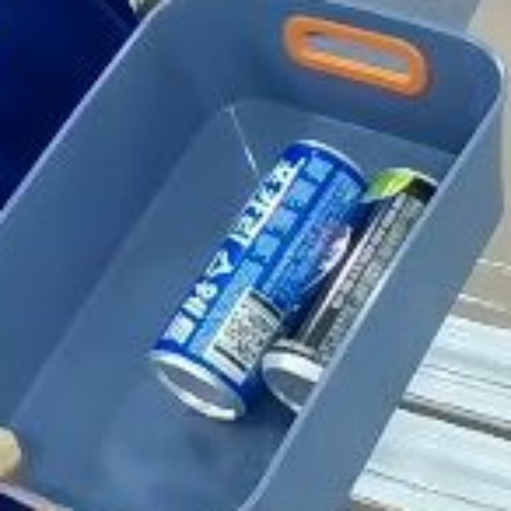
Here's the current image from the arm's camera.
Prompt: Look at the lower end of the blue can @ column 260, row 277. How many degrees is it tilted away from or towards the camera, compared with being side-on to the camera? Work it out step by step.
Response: Ends: lower column 183, row 402; upper column 340, row 154
Axis, upper to lower (right, down, forward): [-0.50, 0.78, -0.38]
Result: Towards the camera by 22°.

